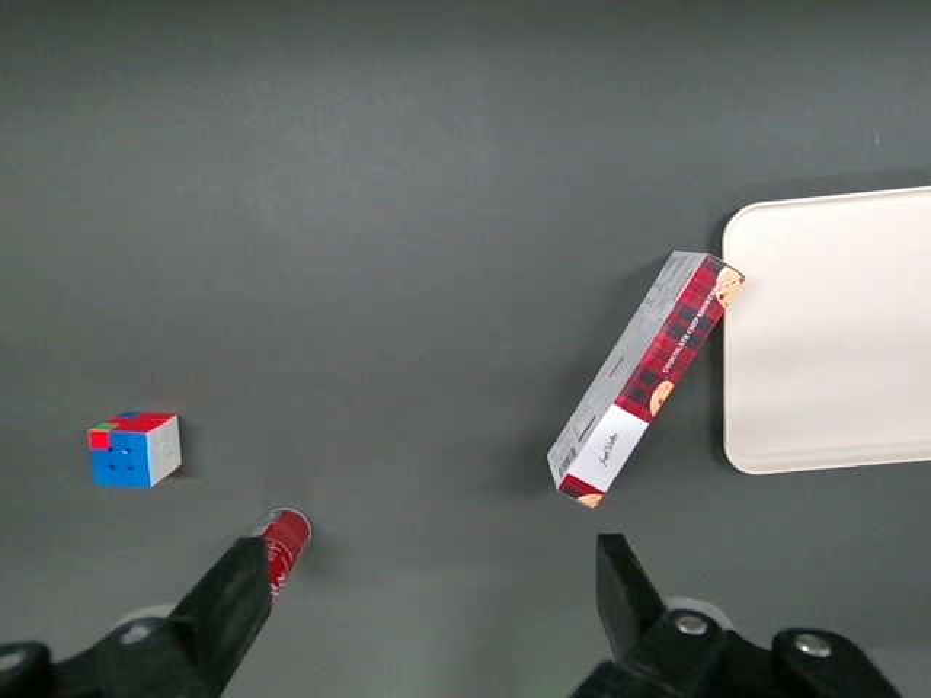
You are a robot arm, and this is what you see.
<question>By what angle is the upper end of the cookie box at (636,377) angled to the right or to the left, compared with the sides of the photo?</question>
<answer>To the right by 32°.</answer>
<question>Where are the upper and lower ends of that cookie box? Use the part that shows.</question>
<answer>(713,255) and (562,493)</answer>
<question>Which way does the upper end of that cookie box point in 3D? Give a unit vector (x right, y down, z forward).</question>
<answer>x=0.48, y=-0.86, z=-0.19</answer>
